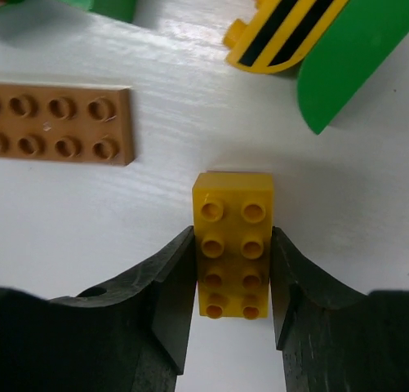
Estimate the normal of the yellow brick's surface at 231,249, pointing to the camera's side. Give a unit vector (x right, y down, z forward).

(-0.15, 0.37, -0.92)

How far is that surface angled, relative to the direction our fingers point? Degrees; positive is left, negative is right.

2

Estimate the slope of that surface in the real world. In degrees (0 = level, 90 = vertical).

2 degrees

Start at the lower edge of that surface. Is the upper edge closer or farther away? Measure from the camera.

closer

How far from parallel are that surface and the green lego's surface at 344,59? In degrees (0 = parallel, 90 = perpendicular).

2 degrees

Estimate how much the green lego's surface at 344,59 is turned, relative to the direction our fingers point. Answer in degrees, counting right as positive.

-2

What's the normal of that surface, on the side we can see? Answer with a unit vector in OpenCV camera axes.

(-0.16, 0.40, -0.90)

